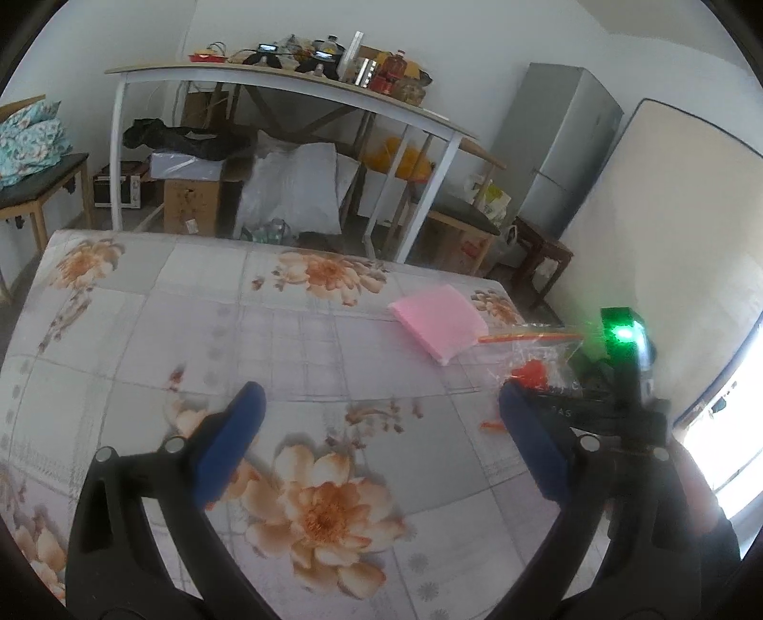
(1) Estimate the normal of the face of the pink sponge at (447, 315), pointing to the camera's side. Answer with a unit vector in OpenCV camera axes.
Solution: [0.31, -0.64, -0.70]
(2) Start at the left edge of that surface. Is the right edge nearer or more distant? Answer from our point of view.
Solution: More distant.
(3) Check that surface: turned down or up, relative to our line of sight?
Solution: Up.
